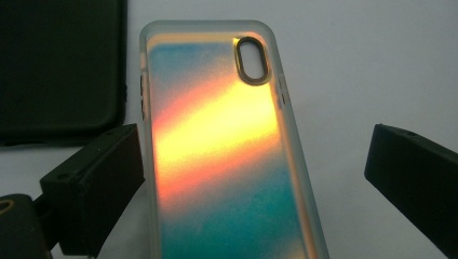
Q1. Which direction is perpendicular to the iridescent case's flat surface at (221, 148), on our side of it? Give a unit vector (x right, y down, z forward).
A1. (0.18, -0.32, -0.93)

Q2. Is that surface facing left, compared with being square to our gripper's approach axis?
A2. no

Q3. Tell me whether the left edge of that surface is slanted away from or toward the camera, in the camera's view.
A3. toward

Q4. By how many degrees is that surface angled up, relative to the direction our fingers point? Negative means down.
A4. 37

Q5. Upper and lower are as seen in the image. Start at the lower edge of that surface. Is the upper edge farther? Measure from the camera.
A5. yes

